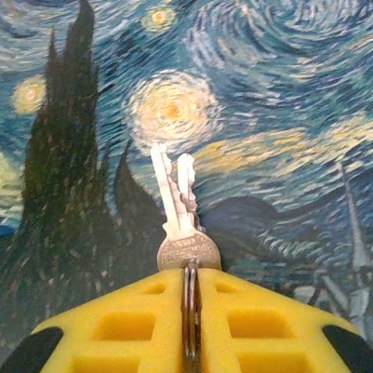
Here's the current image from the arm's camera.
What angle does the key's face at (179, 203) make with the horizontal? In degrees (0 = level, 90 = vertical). 7 degrees
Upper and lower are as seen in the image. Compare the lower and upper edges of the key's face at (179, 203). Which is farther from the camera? upper
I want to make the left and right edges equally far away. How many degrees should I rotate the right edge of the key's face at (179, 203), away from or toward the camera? turn it 7 degrees away from the camera
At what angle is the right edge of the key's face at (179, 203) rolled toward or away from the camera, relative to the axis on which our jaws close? 5 degrees toward
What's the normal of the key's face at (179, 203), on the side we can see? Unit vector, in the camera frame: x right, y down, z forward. x=-0.09, y=-0.37, z=-0.92
